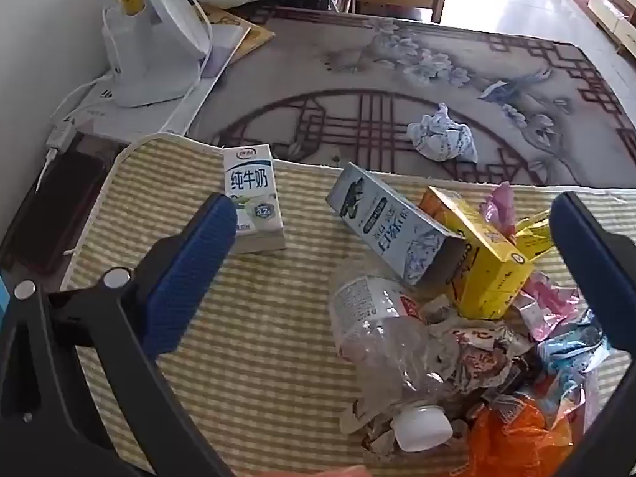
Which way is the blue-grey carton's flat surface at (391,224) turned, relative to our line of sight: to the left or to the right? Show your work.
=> Normal (right, down, forward): [-0.77, -0.24, -0.59]
Result: Left
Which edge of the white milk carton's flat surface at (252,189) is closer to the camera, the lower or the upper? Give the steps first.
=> Normal (right, down, forward): [0.02, -0.52, -0.86]
Result: Lower
